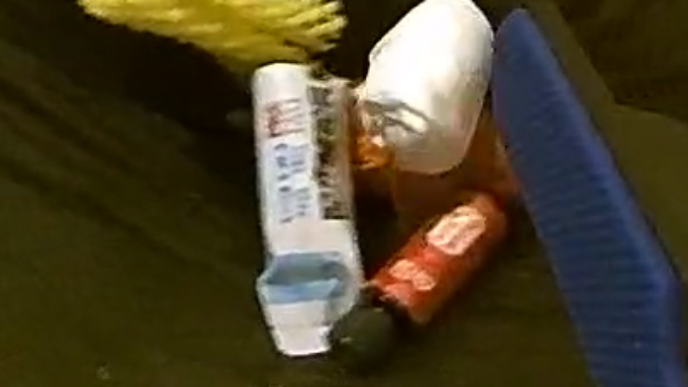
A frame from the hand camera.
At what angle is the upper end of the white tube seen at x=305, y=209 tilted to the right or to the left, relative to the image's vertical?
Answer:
To the left by 3 deg.
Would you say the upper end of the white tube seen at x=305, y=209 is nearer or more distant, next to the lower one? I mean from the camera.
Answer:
More distant.
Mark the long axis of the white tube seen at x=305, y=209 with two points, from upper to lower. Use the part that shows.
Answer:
x=296, y=61 and x=313, y=357
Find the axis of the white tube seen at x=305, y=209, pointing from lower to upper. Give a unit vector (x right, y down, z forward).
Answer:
(-0.08, -0.92, 0.39)
